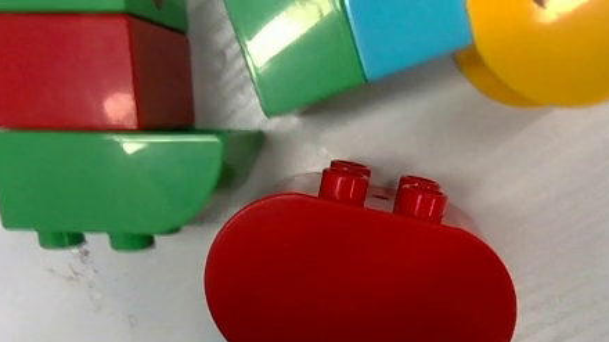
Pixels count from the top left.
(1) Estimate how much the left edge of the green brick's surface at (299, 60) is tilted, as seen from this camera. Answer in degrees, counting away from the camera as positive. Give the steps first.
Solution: Normal (right, down, forward): (-0.13, 0.17, -0.98)
Result: 8
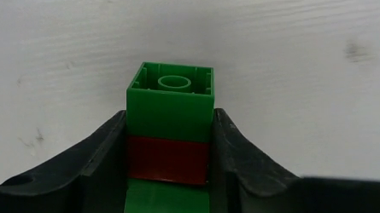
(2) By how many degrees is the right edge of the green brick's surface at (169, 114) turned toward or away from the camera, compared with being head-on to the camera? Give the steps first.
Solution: Normal (right, down, forward): (-0.04, 0.42, -0.91)
Result: Toward by 6 deg.
